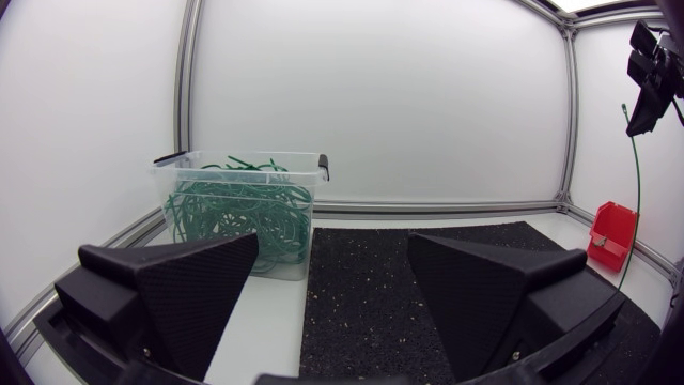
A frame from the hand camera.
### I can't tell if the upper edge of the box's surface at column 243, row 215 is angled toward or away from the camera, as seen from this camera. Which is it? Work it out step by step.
Normal (right, down, forward): (0.05, 0.40, -0.92)
Result: toward

